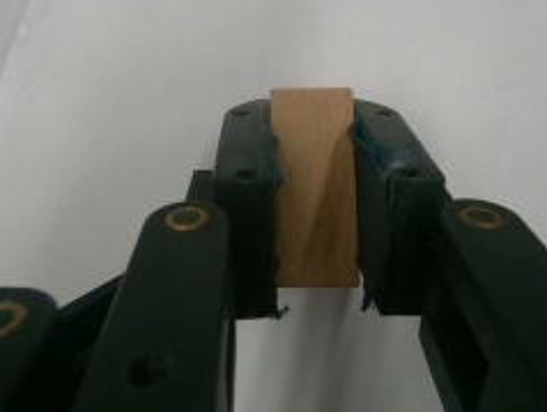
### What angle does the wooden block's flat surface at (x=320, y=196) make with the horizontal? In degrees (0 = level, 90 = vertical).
9°

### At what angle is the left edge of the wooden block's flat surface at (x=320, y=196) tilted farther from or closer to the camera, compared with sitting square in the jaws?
1° farther

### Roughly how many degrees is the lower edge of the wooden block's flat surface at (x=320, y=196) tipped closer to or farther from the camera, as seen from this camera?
4° farther

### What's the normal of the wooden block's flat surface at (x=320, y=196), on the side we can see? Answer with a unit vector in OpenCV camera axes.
x=-0.04, y=0.08, z=-1.00

